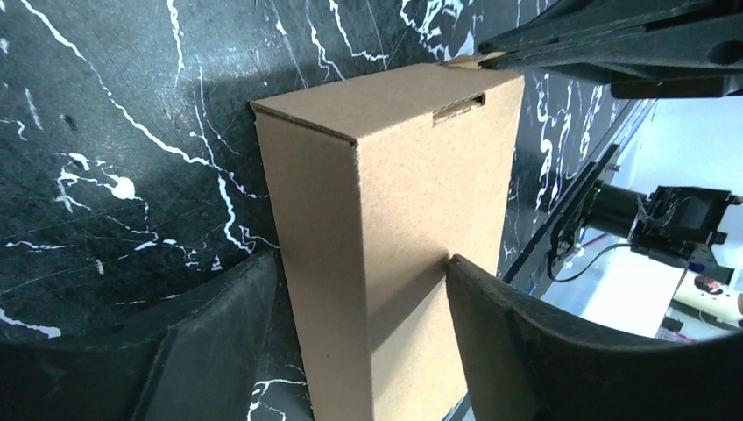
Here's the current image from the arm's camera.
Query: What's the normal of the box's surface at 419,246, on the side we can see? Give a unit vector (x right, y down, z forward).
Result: x=0.70, y=0.32, z=-0.64
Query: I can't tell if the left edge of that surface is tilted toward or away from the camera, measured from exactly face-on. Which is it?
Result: toward
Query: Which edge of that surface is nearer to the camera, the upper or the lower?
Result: upper
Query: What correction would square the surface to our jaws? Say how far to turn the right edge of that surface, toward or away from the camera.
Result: turn it toward the camera by 44 deg
